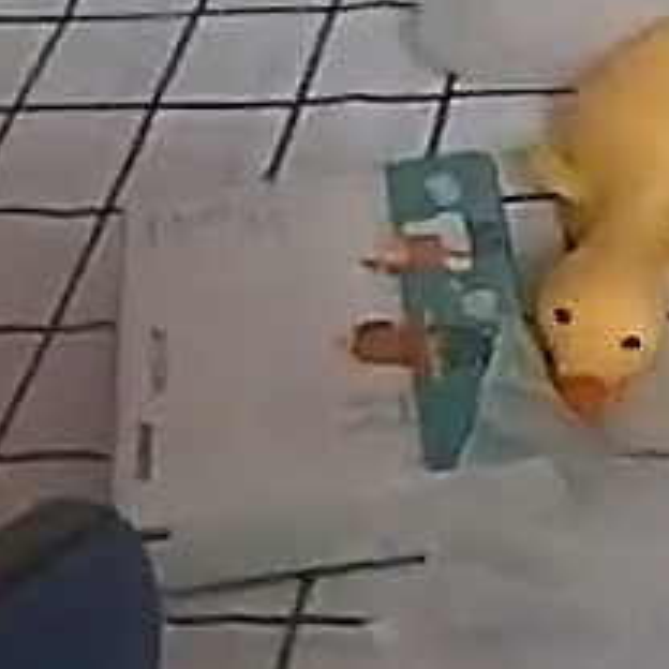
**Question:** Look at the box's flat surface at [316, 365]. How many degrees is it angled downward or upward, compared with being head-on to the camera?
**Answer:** Up by 54 deg

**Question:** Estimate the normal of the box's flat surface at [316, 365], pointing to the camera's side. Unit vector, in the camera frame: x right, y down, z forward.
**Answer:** x=-0.15, y=-0.81, z=-0.57

